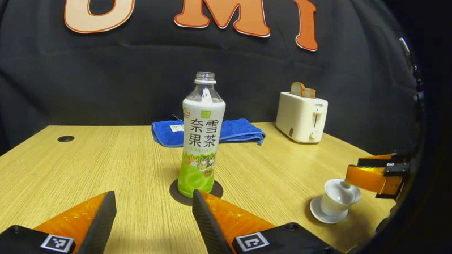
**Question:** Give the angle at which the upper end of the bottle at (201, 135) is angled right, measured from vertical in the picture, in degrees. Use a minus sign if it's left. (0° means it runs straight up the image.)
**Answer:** 7

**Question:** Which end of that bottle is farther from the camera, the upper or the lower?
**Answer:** the lower end

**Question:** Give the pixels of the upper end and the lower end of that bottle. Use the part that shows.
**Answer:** (206, 72) and (191, 197)

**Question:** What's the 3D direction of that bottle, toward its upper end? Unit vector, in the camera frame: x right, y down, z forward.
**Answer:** (0.12, -0.96, -0.24)

